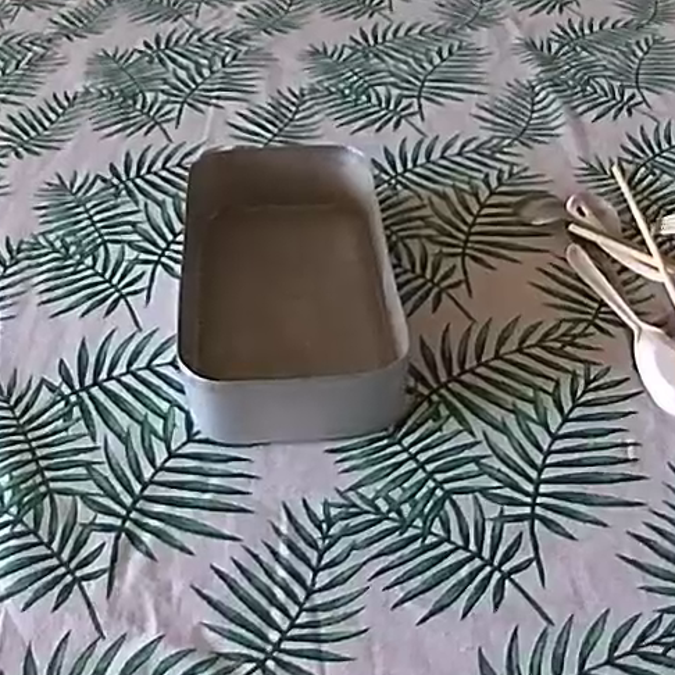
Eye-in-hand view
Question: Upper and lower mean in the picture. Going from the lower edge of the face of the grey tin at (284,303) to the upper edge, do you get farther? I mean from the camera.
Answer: yes

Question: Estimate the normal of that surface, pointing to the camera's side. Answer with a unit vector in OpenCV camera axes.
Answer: x=0.00, y=-0.66, z=-0.75

